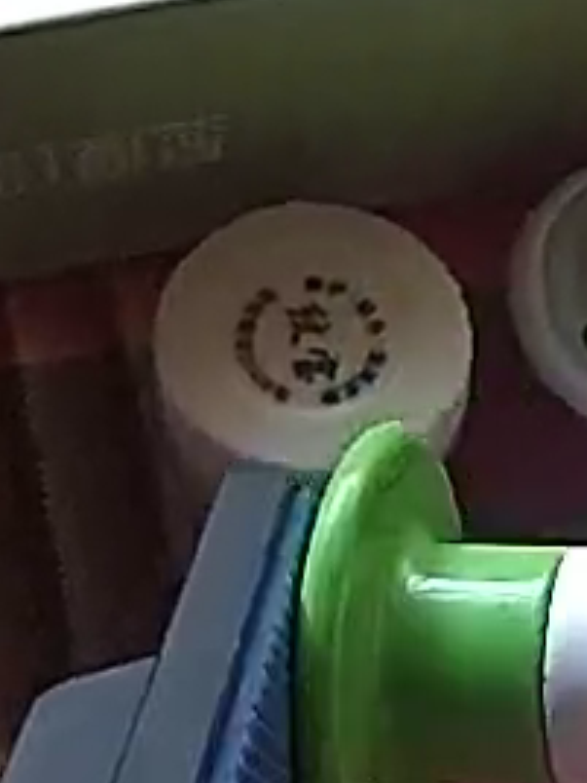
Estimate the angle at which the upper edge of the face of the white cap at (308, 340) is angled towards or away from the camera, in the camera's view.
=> away by 31°
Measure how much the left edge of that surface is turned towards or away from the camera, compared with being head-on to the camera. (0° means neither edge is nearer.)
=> towards by 1°
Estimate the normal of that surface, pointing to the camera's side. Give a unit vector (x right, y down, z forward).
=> (0.01, -0.49, -0.87)
